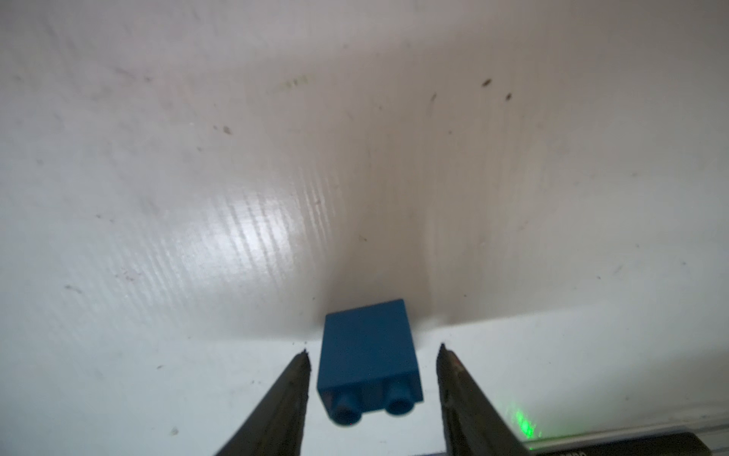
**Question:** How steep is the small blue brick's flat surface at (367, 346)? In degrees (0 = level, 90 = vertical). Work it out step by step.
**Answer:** Normal (right, down, forward): [-0.13, -0.89, -0.44]
Up: [0.08, 0.42, -0.90]
Result: 90°.

